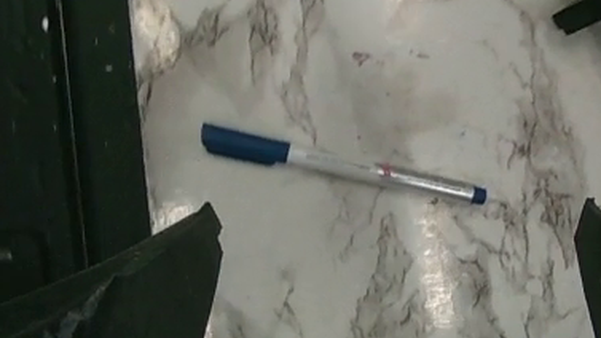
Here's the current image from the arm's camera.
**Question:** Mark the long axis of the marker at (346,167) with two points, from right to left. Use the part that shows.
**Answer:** (486,196) and (199,137)

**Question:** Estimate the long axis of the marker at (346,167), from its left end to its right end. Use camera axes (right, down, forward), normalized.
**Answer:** (0.98, 0.20, -0.01)

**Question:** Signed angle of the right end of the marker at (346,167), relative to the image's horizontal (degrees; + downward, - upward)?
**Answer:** 11

